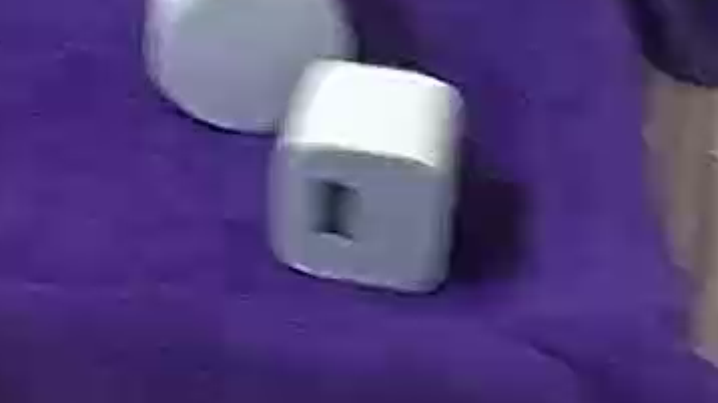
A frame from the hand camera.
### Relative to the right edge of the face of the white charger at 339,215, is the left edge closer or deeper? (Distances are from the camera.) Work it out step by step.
Normal (right, down, forward): [-0.22, 0.45, -0.86]
Result: deeper

